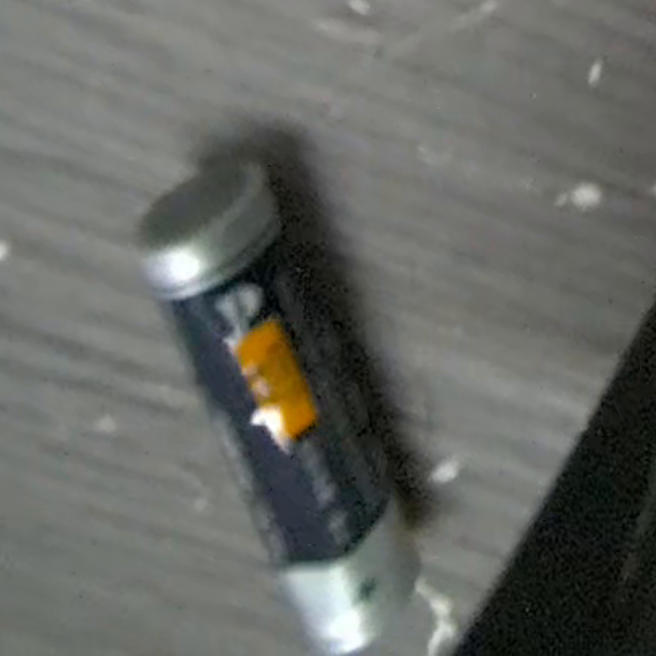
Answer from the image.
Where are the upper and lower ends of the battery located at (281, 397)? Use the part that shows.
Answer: (197, 173) and (374, 641)
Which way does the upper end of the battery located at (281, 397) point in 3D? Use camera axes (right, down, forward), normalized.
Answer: x=-0.35, y=-0.74, z=-0.57
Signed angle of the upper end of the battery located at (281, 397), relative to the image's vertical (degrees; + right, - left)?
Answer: -21
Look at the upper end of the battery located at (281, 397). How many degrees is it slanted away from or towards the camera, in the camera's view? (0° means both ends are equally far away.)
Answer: 37° towards
